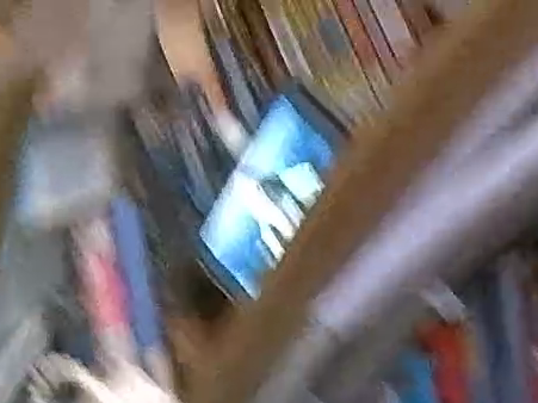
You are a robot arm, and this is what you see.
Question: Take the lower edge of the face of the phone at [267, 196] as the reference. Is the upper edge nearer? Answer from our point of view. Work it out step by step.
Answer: Normal (right, down, forward): x=-0.72, y=0.16, z=-0.68
Result: yes

